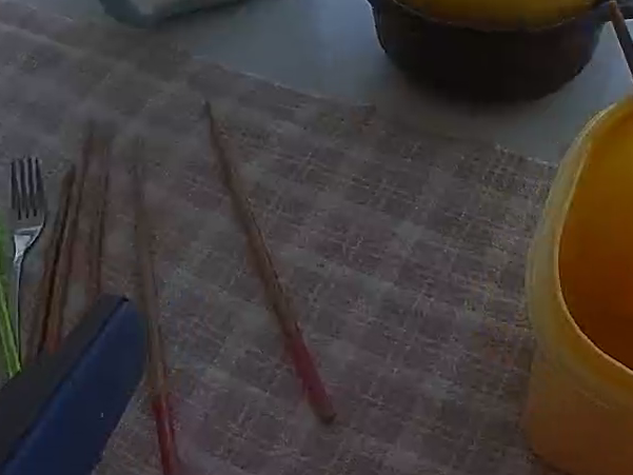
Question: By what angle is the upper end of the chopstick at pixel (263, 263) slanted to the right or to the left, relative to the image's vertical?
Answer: Left by 21°

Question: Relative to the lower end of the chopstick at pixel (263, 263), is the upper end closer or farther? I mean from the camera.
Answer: Farther

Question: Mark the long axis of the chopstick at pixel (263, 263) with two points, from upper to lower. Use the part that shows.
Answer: (205, 100) and (330, 422)

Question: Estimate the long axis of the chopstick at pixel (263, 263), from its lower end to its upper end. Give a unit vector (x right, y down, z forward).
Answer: (-0.35, -0.76, 0.55)

